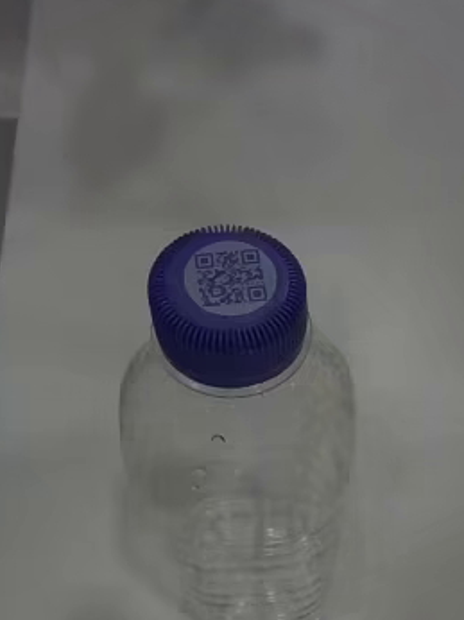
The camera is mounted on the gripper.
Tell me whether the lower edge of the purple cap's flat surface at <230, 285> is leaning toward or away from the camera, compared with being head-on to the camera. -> Toward.
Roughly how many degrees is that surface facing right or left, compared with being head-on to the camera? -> Left by 2°.
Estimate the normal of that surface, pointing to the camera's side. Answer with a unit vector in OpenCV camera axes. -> x=-0.03, y=-0.61, z=-0.79
